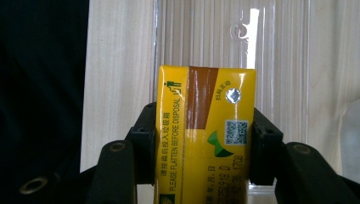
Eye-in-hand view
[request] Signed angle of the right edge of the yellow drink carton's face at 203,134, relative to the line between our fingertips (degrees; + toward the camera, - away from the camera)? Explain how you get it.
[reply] Normal (right, down, forward): (0.01, 0.02, -1.00)
Line between the fingertips: (1.00, 0.01, 0.01)
Result: 0
